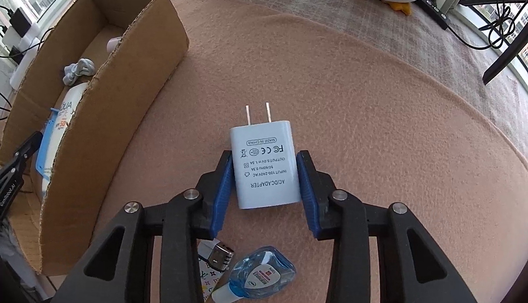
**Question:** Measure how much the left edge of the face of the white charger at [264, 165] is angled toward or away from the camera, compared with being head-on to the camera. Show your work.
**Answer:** Normal (right, down, forward): [-0.06, -0.12, -0.99]
Result: Away by 3°

